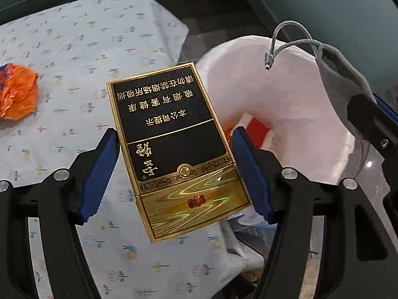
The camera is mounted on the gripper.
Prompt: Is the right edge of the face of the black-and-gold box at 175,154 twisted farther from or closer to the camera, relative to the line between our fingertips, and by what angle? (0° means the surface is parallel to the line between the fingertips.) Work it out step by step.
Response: Normal (right, down, forward): x=0.14, y=-0.21, z=-0.97
Line between the fingertips: x=0.99, y=-0.02, z=0.12
Result: 1 degree farther.

